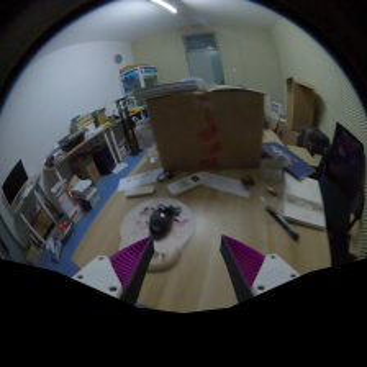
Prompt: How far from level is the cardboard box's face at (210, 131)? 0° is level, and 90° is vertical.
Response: 90°

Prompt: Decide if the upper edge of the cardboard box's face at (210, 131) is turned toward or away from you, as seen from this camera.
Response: toward

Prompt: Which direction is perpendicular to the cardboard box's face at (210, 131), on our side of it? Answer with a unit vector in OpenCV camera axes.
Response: (-0.13, 0.63, -0.76)

